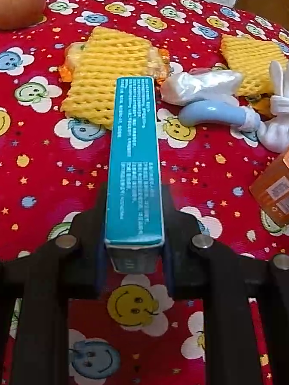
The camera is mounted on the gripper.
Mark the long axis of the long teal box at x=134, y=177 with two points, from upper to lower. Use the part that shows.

x=133, y=75 and x=135, y=279

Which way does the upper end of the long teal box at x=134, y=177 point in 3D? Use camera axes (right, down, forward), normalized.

x=-0.03, y=-0.89, z=0.45

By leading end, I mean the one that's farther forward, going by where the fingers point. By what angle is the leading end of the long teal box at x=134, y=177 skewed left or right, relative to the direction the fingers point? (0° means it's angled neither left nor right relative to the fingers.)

1 deg left

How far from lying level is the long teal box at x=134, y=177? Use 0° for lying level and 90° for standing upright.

3 deg

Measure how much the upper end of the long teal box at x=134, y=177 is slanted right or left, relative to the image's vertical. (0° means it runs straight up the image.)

0 deg

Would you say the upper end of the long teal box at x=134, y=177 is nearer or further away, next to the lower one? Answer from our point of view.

Further away

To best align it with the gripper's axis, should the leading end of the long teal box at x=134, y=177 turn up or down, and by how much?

Turn it 33 deg down

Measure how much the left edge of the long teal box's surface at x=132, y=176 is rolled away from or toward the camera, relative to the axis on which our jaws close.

2 deg away

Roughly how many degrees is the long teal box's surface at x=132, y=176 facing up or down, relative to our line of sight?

31 deg up

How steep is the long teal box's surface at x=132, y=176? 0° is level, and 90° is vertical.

13 deg

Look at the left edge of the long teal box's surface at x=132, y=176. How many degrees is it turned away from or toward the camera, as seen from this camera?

2 deg away

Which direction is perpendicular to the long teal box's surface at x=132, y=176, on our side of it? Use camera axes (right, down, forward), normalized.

x=0.00, y=-0.47, z=-0.88

